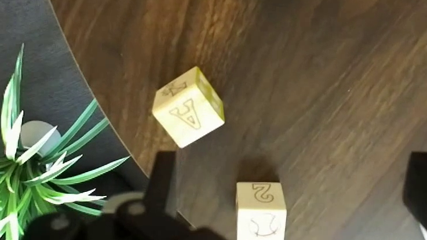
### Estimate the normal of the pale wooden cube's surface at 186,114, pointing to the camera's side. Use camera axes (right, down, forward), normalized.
[-0.02, 0.46, -0.89]

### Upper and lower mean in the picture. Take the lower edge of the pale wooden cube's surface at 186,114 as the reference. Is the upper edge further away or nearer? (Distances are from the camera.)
Nearer.

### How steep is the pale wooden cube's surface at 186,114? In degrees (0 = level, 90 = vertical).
1°.

